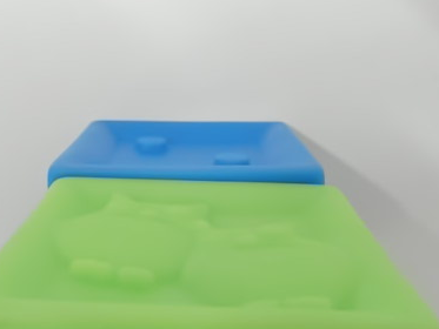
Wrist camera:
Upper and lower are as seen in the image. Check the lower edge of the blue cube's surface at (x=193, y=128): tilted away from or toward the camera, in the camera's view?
toward the camera
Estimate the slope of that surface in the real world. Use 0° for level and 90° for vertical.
90°
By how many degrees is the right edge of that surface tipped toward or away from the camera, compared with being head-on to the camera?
toward the camera by 1°
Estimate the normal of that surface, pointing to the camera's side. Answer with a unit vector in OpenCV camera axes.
[0.01, -0.97, -0.22]
